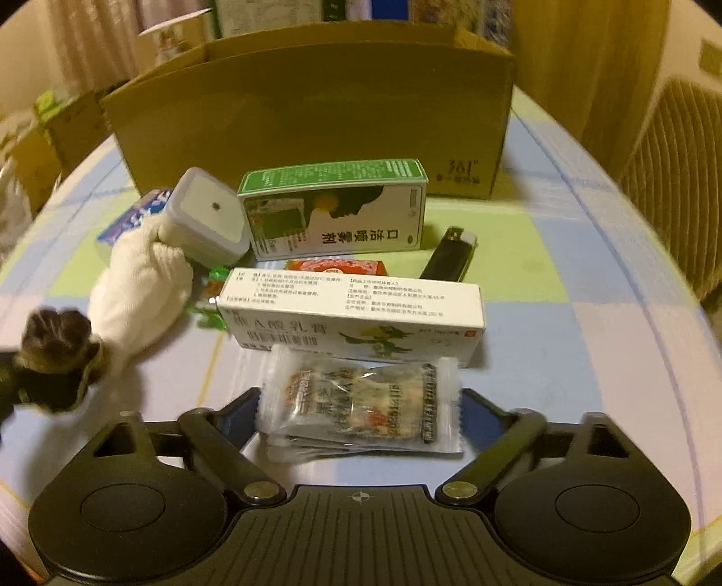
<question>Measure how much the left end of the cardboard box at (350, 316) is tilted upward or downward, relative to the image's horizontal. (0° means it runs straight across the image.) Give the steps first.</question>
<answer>Ends: left (216, 302); right (484, 330)
Result: 6 degrees upward</answer>
